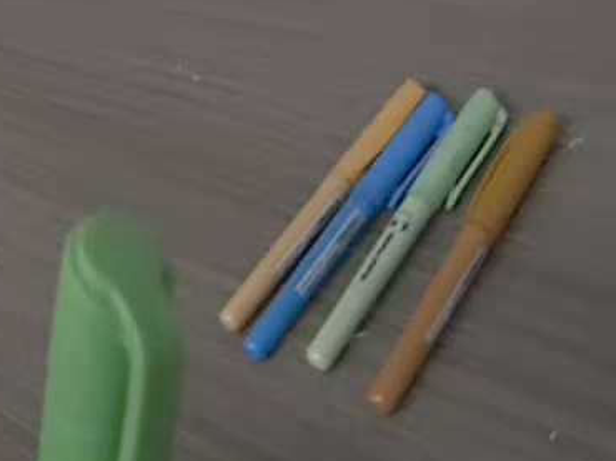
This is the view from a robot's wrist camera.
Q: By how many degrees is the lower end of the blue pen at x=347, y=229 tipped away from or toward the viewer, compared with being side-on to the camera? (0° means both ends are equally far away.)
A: 23 deg toward.
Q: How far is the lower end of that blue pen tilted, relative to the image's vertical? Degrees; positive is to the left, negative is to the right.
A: 38
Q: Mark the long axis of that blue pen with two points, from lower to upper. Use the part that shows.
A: x=250, y=355 and x=446, y=100
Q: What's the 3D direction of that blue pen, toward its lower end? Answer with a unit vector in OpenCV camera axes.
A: [-0.59, 0.72, -0.36]
